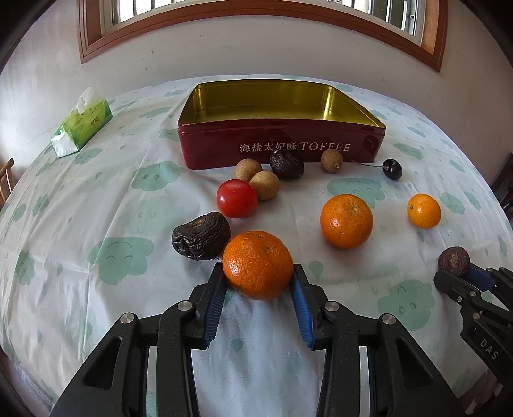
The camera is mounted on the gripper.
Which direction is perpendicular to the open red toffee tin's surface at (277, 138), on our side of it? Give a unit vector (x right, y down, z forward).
x=0.13, y=0.75, z=-0.65

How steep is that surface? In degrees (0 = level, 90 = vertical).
88°

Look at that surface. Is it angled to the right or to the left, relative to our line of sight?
right

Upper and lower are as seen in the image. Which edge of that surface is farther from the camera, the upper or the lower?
lower

